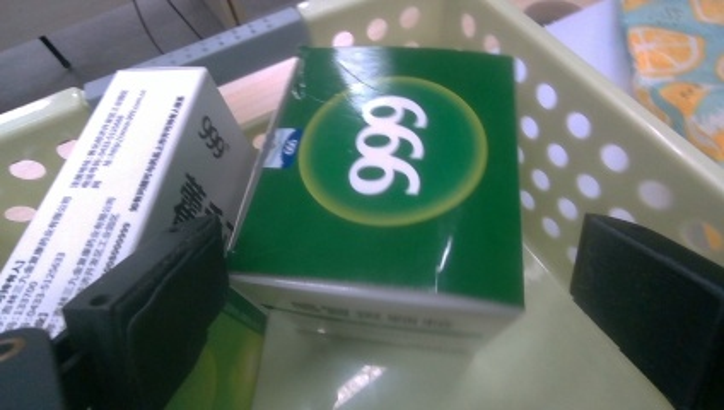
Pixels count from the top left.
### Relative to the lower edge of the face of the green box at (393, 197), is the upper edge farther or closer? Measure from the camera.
Farther

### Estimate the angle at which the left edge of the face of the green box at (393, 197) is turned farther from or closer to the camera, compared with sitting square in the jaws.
5° farther

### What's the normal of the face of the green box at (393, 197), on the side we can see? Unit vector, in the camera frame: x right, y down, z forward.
x=-0.08, y=-0.47, z=-0.88

